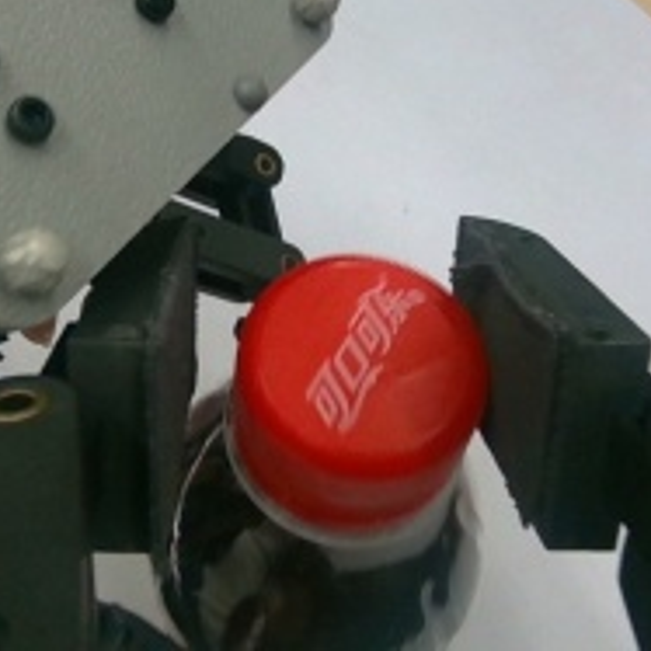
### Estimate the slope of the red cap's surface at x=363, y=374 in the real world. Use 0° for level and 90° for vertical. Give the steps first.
Normal (right, down, forward): [0.15, -0.49, -0.86]
Up: [0.12, -0.50, -0.86]
Result: 2°

